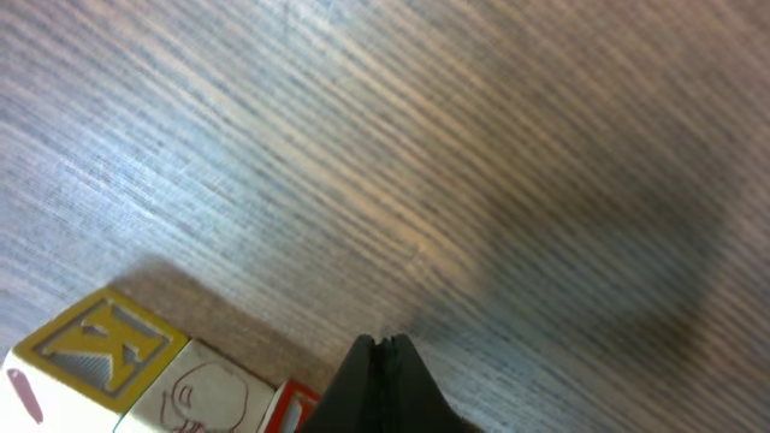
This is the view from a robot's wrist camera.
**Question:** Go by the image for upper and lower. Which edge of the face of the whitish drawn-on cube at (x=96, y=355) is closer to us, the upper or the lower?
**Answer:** Lower.

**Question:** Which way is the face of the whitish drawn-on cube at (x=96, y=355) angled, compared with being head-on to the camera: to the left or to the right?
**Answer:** Right.

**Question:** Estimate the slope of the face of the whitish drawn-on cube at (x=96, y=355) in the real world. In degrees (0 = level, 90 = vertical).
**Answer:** 88 degrees.

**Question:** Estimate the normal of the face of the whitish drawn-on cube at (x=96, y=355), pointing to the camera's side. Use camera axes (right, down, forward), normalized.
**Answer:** x=0.55, y=-0.74, z=-0.38

